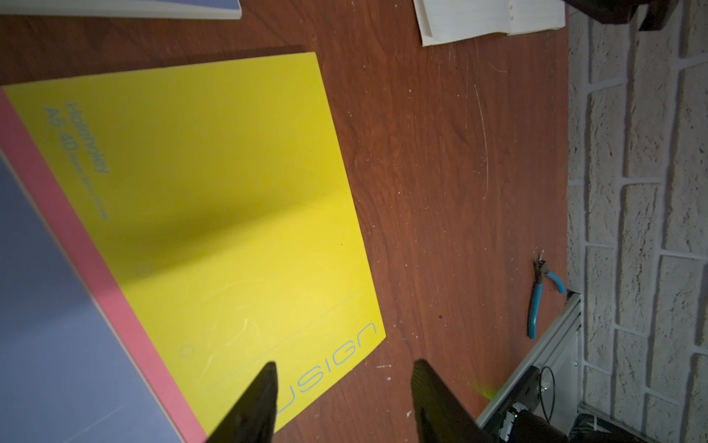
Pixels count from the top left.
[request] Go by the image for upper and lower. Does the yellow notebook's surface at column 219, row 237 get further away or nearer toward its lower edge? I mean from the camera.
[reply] Further away
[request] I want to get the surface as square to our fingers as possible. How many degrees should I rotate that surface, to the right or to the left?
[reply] Turn it left by 34 degrees
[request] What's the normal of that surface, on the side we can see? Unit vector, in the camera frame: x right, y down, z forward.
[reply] (0.55, 0.10, -0.83)
